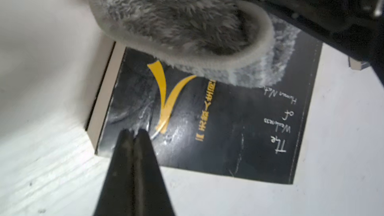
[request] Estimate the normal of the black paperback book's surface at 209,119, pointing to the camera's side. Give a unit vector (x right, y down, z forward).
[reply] x=0.56, y=0.32, z=-0.76
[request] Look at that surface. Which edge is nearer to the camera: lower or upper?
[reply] upper
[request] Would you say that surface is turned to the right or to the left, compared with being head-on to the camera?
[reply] right
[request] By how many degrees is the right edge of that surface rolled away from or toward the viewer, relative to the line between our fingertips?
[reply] away by 23 degrees
